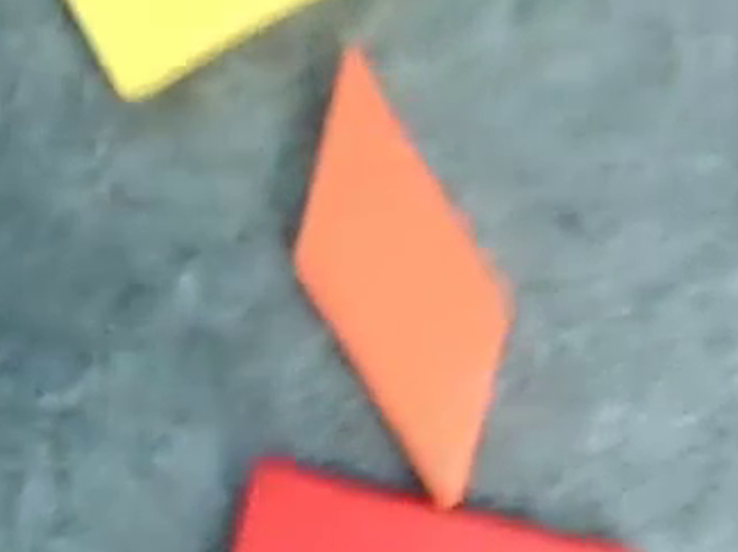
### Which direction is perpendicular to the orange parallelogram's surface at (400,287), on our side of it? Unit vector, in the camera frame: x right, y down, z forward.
x=0.05, y=0.01, z=-1.00

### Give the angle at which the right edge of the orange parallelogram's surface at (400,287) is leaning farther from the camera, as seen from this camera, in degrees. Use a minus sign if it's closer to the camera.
5

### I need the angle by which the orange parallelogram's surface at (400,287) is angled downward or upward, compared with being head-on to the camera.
1 degree down

